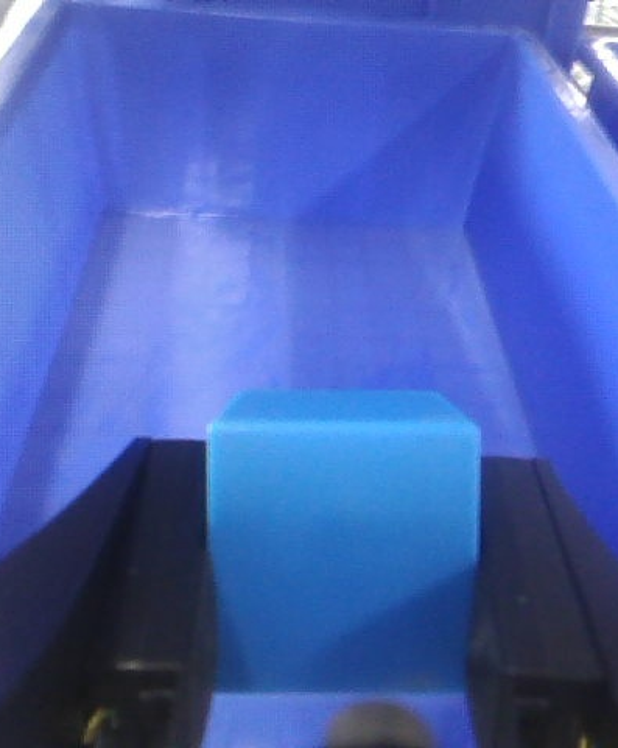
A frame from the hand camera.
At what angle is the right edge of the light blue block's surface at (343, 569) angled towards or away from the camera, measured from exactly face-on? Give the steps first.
Normal (right, down, forward): (0.00, 0.29, -0.96)
Result: away from the camera by 3 deg
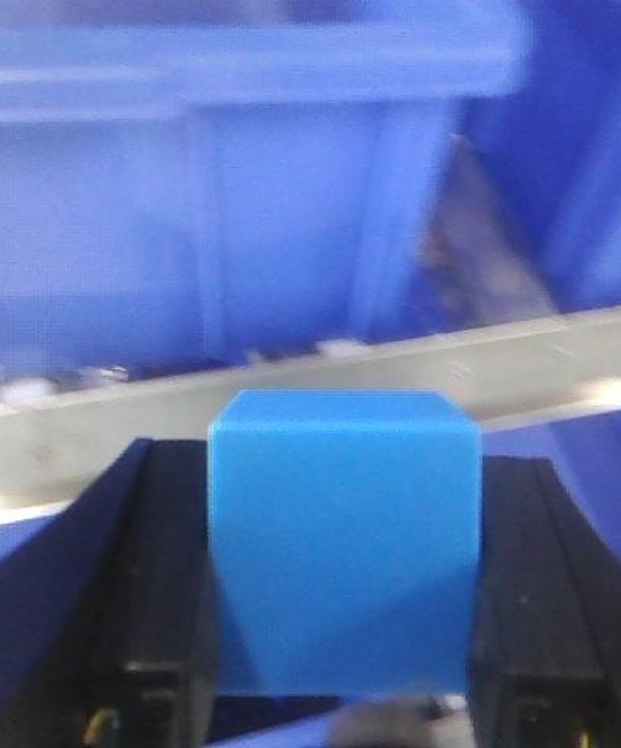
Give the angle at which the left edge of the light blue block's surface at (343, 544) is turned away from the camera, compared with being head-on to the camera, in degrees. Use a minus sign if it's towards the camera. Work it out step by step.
Normal (right, down, forward): (-0.01, 0.11, -0.99)
Result: -2
